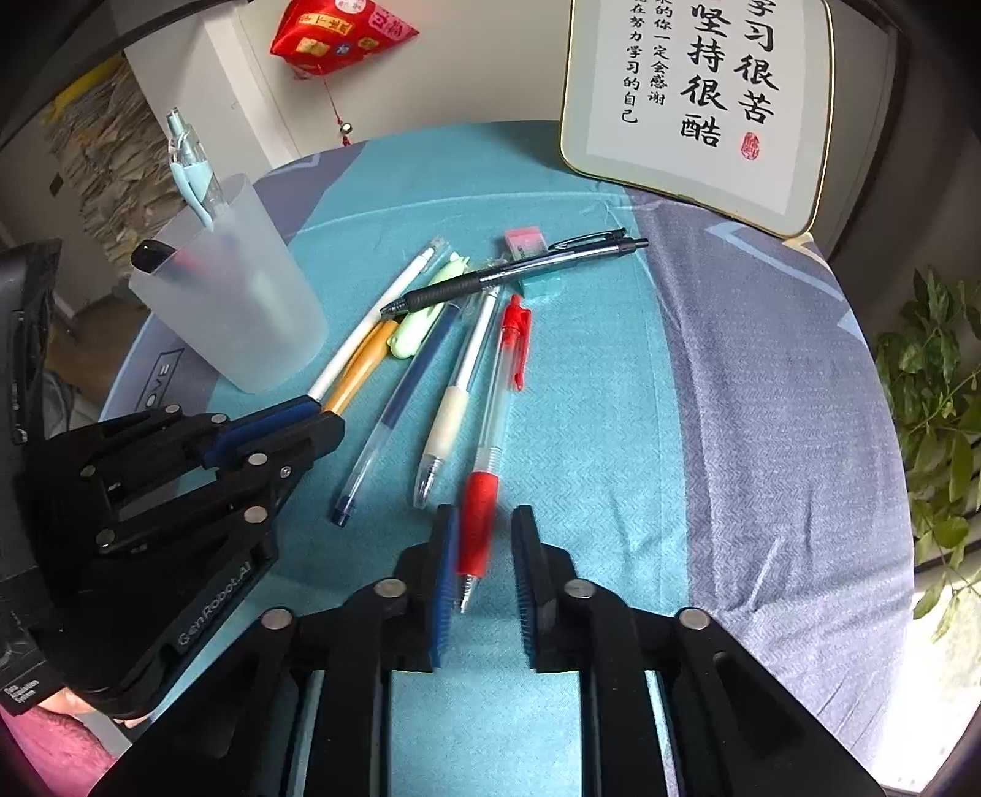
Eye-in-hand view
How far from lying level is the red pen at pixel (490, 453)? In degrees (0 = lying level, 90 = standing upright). 2°
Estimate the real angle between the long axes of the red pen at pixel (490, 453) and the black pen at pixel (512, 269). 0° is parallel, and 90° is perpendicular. 60°
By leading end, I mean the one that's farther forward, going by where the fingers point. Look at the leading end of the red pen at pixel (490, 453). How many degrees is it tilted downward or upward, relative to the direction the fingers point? 48° up
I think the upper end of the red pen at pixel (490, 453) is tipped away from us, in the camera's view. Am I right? yes
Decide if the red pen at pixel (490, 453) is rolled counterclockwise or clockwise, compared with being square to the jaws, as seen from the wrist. CW
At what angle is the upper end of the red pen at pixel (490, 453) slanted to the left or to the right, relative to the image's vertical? 11° right
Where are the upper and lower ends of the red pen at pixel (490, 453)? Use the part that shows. (521, 295) and (458, 611)
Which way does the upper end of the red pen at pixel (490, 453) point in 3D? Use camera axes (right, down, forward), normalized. x=0.18, y=-0.85, z=0.50
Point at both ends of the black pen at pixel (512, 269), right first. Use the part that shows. (647, 236) and (381, 314)
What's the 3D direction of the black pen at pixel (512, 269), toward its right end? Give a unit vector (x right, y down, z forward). x=0.94, y=-0.34, z=0.08
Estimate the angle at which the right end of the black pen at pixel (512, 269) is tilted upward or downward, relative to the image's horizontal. 16° up
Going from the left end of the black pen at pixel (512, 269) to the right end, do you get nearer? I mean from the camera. no
